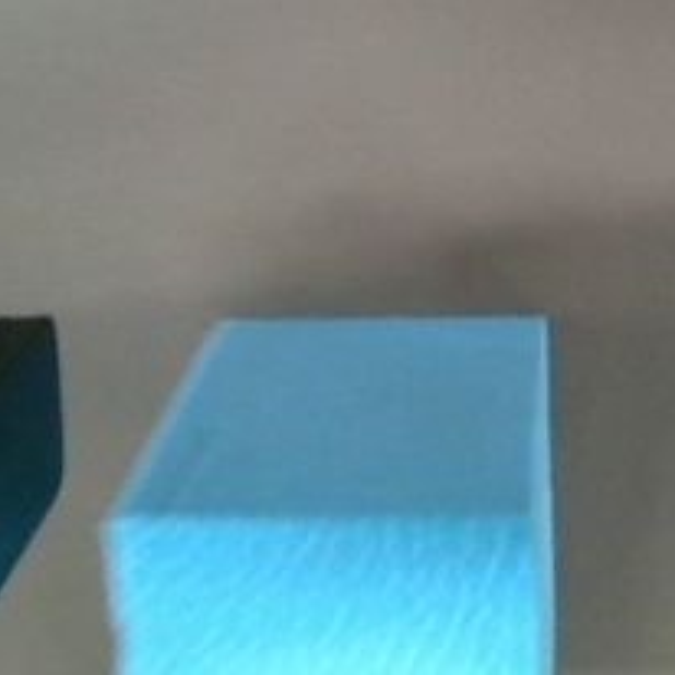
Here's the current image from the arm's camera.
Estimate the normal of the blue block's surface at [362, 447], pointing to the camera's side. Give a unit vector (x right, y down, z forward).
(-0.06, -0.92, -0.38)
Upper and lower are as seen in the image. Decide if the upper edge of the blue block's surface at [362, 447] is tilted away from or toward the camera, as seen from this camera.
away
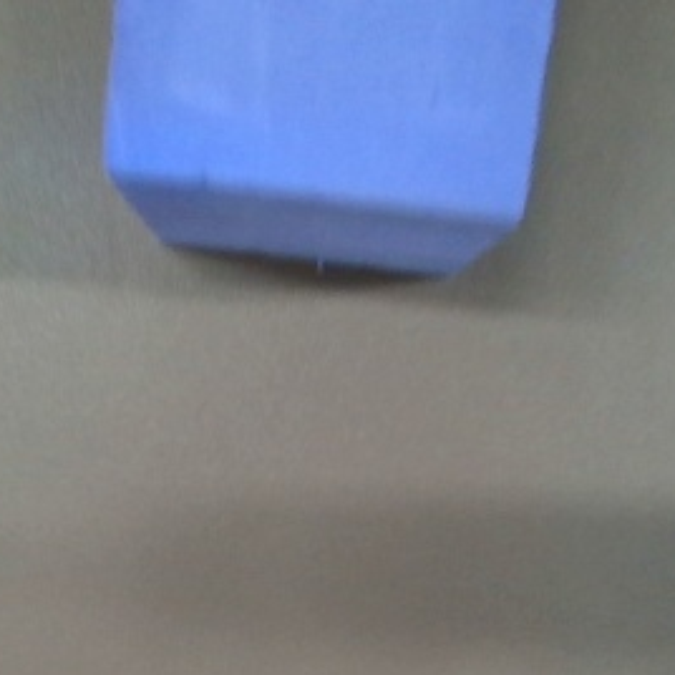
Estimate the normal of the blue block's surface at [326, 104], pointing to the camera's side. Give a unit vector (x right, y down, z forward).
(0.10, -0.01, -0.99)
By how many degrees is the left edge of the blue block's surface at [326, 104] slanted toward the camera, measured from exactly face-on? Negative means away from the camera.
5
